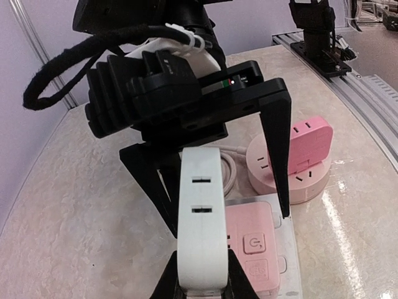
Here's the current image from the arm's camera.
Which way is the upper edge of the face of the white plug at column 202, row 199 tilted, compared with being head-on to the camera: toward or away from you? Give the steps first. Normal (right, down, forward): x=-0.05, y=-0.70, z=-0.71
Result: away
